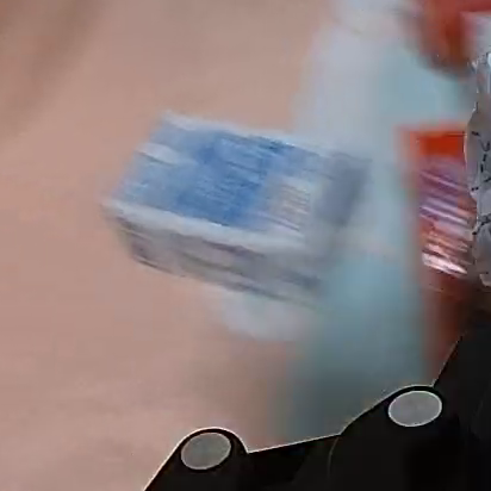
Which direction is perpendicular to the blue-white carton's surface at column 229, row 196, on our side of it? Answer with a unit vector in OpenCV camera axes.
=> [-0.26, -0.63, -0.73]
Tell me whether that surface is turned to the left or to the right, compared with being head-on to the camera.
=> to the left
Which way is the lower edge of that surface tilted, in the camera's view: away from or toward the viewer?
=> toward the viewer
